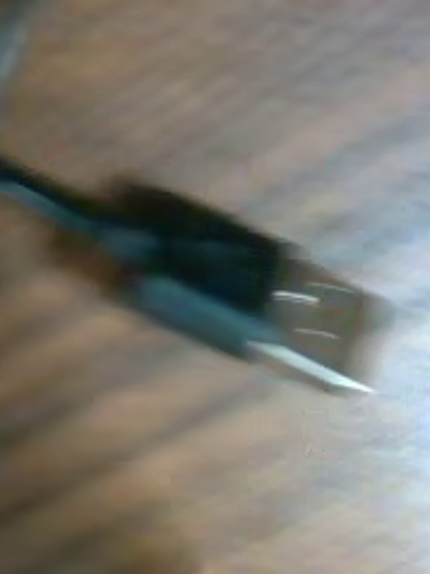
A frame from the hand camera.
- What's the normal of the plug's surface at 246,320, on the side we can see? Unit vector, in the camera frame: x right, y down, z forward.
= (0.27, 0.18, -0.95)
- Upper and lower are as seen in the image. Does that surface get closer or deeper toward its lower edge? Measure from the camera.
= Deeper.
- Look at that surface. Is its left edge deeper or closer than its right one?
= Closer.
